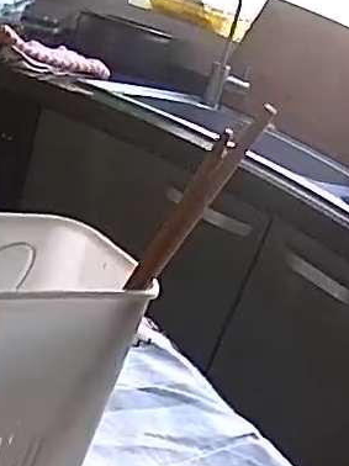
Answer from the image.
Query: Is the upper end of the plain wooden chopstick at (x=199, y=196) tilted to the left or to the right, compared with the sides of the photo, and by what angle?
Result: Right by 36 degrees
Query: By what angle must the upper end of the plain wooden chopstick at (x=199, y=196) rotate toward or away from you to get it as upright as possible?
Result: Turn it toward me by 4 degrees
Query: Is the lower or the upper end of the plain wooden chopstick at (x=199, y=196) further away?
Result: Lower
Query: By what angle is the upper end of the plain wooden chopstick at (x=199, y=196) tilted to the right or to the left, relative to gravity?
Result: Right by 14 degrees
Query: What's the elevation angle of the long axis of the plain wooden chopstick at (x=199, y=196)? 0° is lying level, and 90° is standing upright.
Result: 75 degrees
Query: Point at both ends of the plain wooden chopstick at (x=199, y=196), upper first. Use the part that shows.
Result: (x=267, y=102) and (x=130, y=292)
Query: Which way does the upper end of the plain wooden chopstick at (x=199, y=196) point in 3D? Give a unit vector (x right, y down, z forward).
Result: x=0.57, y=-0.79, z=-0.23
